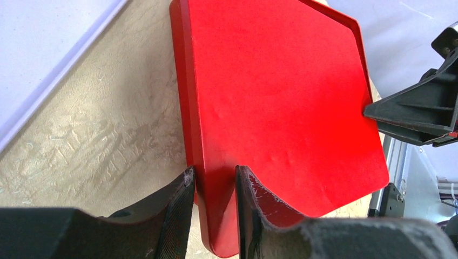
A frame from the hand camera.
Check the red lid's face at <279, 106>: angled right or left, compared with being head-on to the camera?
right
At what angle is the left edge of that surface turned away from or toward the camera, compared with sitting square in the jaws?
35° toward the camera
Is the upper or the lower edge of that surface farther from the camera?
the upper edge
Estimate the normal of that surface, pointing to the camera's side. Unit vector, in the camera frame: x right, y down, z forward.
[0.57, -0.16, -0.81]
